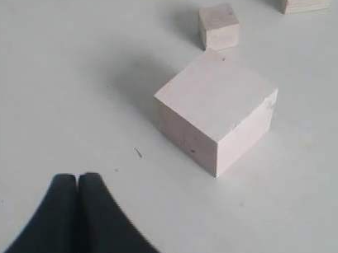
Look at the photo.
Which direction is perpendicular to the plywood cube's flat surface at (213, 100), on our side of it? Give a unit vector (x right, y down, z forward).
x=-0.08, y=-0.48, z=-0.87
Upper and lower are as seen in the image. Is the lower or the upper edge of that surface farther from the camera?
the upper edge
